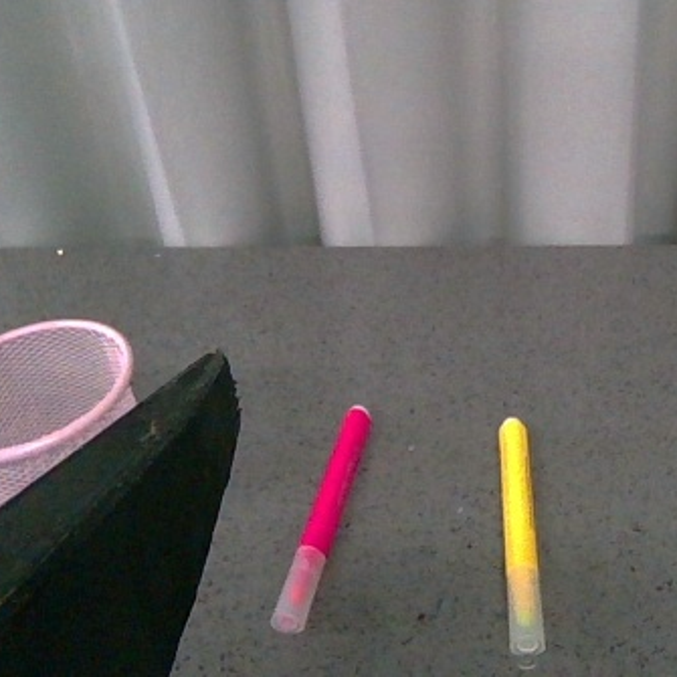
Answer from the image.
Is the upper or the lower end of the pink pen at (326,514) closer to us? Lower
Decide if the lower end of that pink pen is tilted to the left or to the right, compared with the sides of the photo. Left
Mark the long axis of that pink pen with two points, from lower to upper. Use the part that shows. (283,632) and (364,407)
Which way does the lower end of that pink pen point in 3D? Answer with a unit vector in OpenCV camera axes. x=-0.27, y=0.62, z=-0.74
